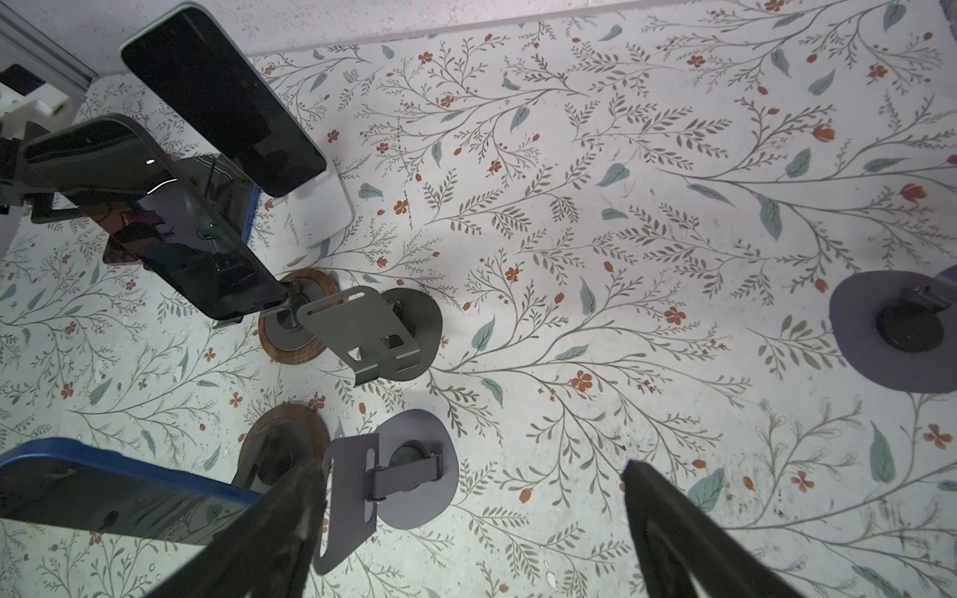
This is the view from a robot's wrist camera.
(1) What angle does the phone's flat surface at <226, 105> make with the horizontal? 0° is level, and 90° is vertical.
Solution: 78 degrees
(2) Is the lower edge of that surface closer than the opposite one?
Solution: no
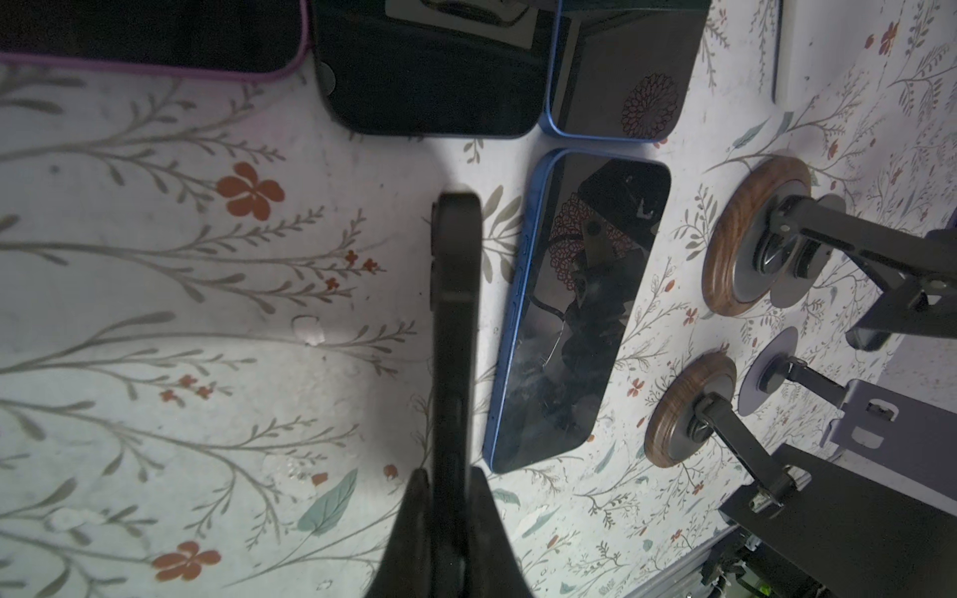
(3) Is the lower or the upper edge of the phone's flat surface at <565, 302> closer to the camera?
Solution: upper
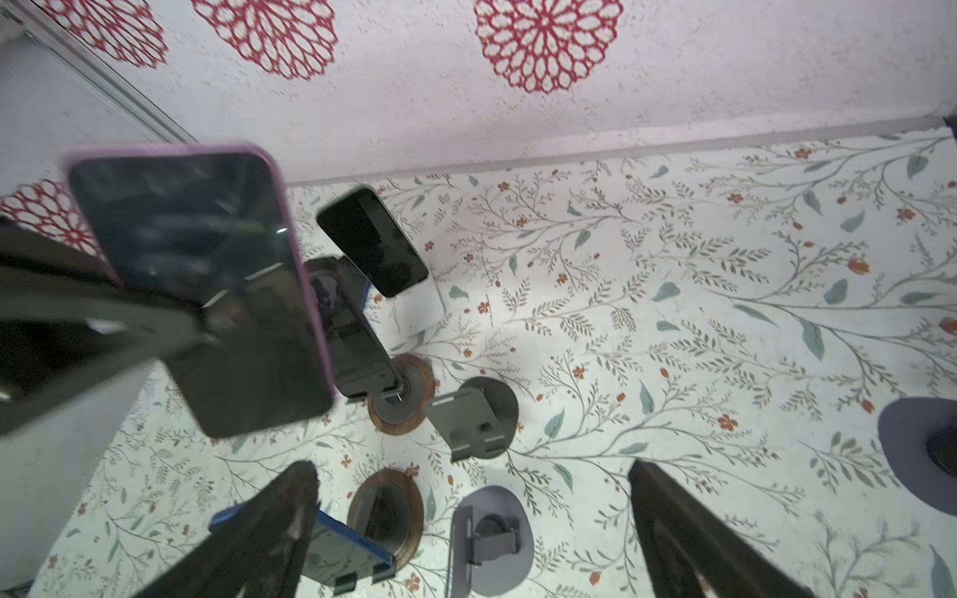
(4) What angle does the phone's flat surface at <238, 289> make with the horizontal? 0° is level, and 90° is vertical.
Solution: 63 degrees
